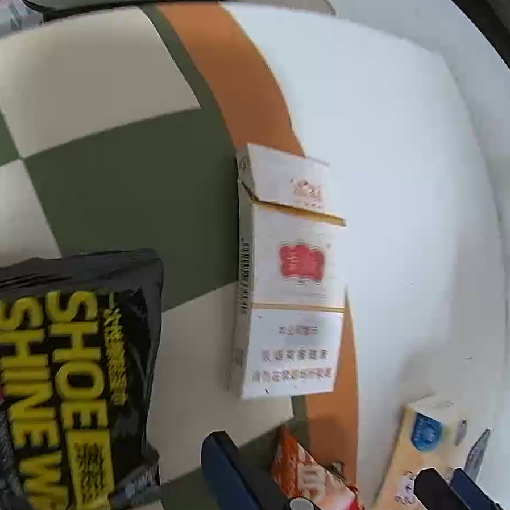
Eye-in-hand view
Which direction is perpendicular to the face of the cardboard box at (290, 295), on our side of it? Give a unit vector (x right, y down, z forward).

x=0.51, y=-0.02, z=-0.86

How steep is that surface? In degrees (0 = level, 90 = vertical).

2 degrees

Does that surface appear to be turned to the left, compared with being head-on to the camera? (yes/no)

No

